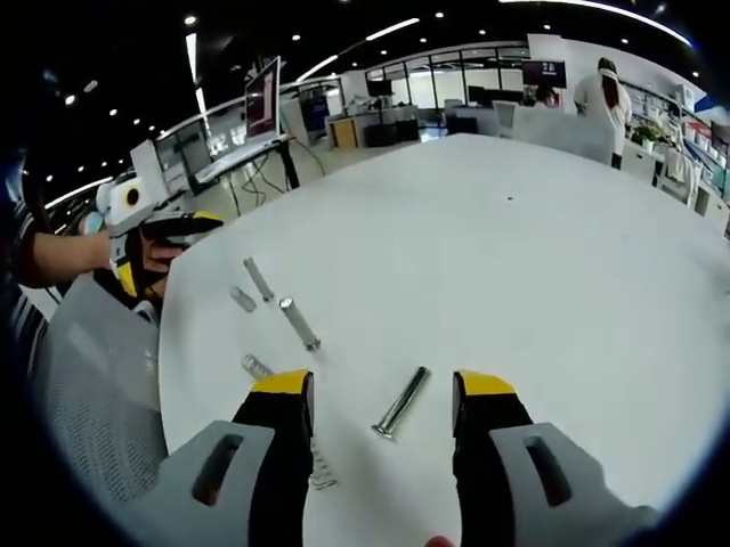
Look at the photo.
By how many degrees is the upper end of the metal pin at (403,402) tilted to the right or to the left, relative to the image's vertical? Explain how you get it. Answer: Ends: upper (426,368); lower (379,434)
Result: 35° right
